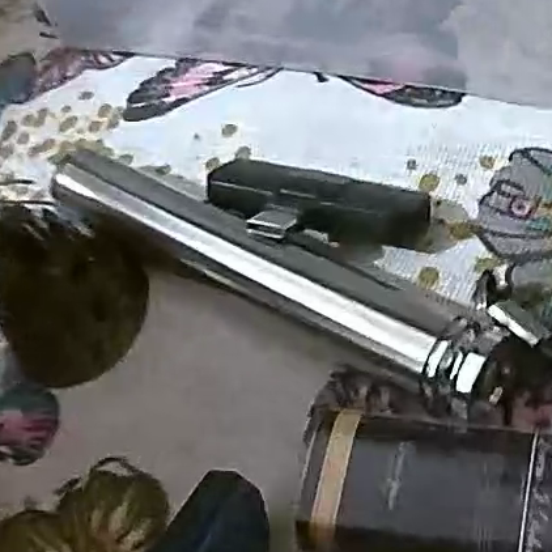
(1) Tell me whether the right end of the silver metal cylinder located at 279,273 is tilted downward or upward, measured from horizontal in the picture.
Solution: Down.
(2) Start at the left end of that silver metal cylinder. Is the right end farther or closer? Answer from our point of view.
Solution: Closer.
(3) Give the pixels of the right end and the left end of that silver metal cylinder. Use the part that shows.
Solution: 506,375 and 57,165
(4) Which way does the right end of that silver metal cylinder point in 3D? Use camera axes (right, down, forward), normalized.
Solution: (0.77, 0.35, -0.54)
